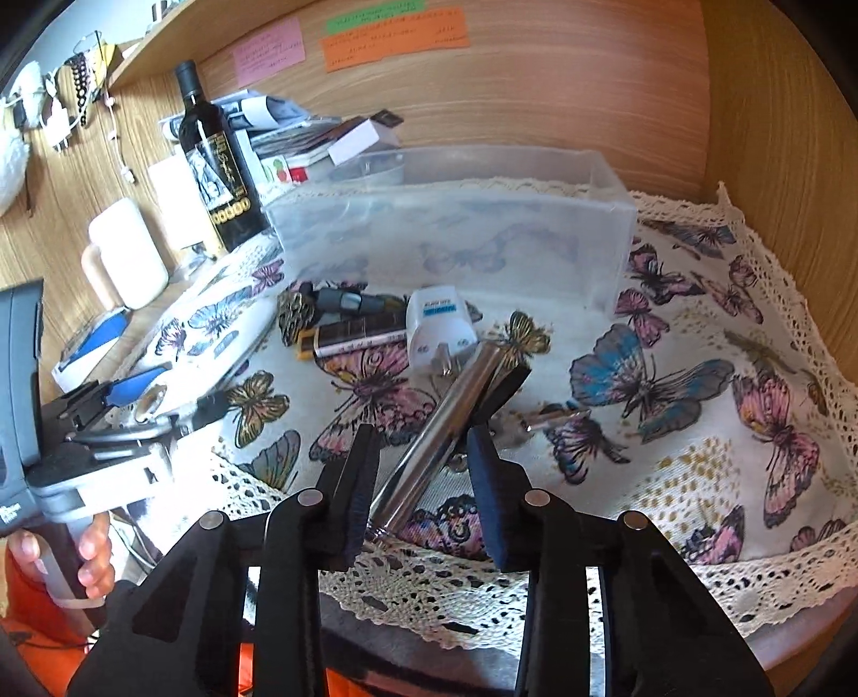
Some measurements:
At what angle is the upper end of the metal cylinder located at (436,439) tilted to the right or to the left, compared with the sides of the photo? 33° to the right
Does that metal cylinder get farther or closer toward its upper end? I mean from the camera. farther
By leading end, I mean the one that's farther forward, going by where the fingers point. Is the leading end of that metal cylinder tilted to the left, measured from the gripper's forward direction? no
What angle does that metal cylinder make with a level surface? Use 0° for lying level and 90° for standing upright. 5°
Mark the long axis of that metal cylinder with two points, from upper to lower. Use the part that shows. (494,344) and (375,531)
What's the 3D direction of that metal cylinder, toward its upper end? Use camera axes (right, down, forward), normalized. [0.51, -0.69, 0.51]
